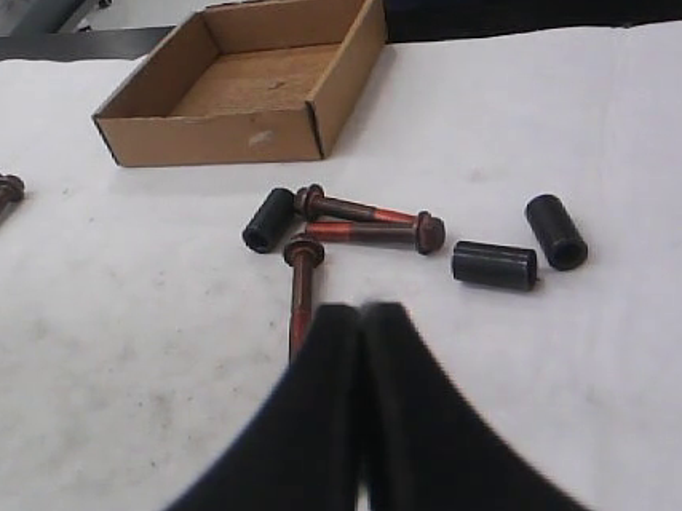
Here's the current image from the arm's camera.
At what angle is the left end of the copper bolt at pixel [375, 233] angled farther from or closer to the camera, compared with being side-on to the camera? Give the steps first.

Ends: left [305, 232]; right [444, 234]
Axis, right to left (right, down, forward): (-0.84, -0.03, 0.55)
Result: farther by 31 degrees

